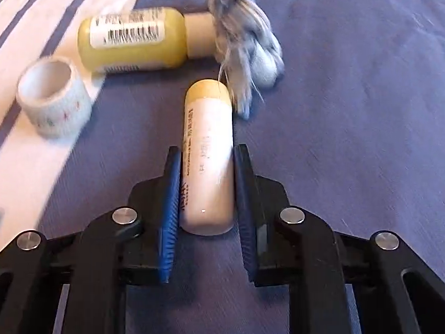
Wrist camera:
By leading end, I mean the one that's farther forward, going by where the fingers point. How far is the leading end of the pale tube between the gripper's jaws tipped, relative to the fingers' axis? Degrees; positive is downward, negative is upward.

-34

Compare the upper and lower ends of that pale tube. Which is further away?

Upper

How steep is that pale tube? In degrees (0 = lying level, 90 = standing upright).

0 deg

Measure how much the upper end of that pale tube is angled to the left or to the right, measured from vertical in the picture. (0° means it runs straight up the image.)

0 deg

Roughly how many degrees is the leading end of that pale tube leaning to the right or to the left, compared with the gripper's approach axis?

0 deg

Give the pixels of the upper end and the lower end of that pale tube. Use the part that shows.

(207, 79) and (207, 236)

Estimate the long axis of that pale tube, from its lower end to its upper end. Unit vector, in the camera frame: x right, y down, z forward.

x=-0.03, y=-0.90, z=0.42

